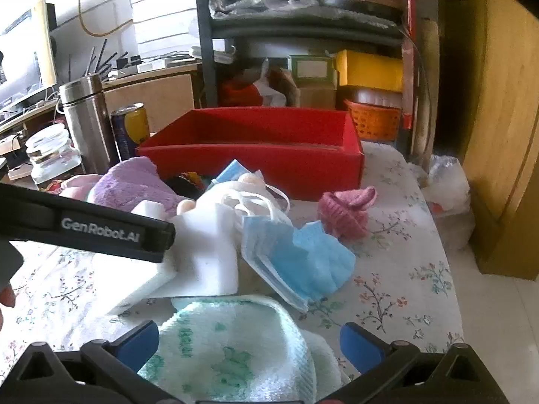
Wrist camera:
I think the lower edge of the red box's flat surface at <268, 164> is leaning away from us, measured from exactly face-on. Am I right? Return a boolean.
true
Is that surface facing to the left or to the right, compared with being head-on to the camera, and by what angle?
12° to the left
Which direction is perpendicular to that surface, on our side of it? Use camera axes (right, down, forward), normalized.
[-0.19, 0.53, -0.83]
